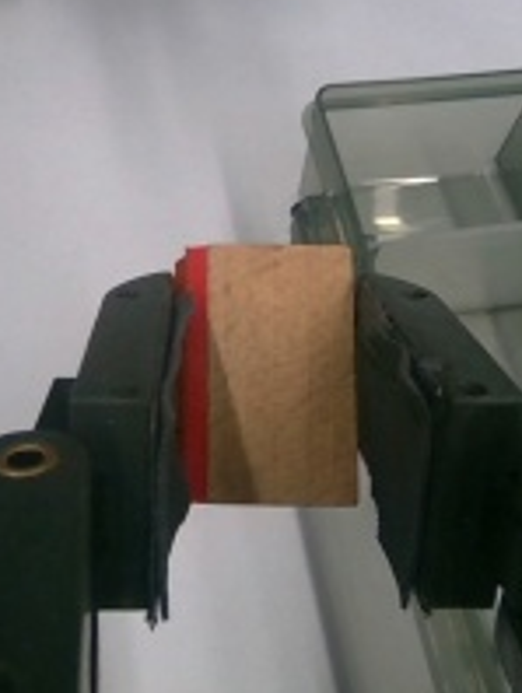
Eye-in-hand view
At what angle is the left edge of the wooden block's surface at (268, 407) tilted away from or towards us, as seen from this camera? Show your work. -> Normal (right, down, forward): (0.11, 0.07, -0.99)
Result: towards by 7 deg
